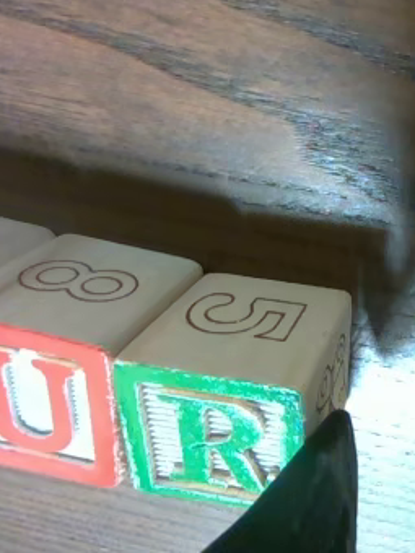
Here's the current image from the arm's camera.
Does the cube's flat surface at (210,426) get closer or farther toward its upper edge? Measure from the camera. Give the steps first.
Normal (right, down, forward): (-0.43, 0.43, -0.79)
Result: closer
